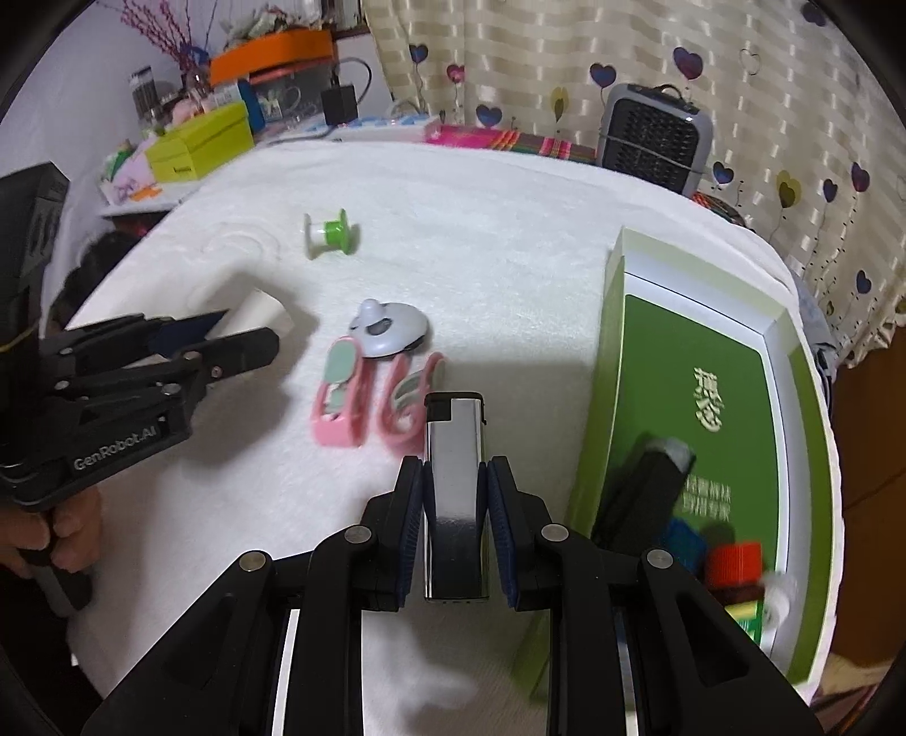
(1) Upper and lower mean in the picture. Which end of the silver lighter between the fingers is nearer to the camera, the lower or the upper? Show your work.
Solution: Ends: upper column 454, row 392; lower column 453, row 600
Axis, lower to upper (right, down, forward): (0.01, -0.86, 0.50)
Result: The lower end
